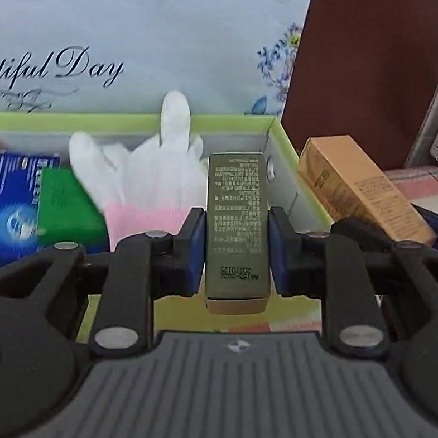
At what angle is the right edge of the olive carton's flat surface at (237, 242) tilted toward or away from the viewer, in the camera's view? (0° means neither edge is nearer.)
2 degrees away
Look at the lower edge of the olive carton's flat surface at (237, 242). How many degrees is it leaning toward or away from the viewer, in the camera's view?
23 degrees toward
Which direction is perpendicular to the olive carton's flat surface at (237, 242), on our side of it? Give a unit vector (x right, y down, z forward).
[0.00, -0.44, -0.90]
